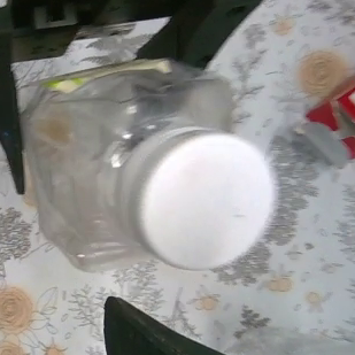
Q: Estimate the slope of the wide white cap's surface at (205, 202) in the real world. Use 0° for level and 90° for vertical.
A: 25°.
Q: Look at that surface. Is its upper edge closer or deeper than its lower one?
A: Closer.
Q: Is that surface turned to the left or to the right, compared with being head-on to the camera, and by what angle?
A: 27° right.
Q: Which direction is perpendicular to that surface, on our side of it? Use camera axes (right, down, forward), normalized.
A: x=0.39, y=0.15, z=-0.91
